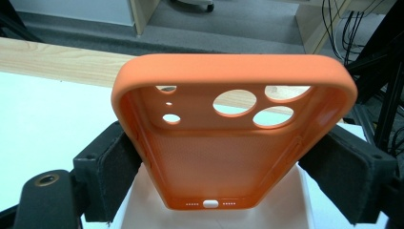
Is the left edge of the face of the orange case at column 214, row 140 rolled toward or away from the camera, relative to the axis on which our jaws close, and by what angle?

0 degrees

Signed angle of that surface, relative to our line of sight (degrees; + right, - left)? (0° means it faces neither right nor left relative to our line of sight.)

4

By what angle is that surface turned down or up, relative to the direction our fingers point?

down by 32 degrees

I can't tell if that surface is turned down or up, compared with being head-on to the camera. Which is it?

down

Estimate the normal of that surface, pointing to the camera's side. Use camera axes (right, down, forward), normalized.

x=0.00, y=0.76, z=-0.65

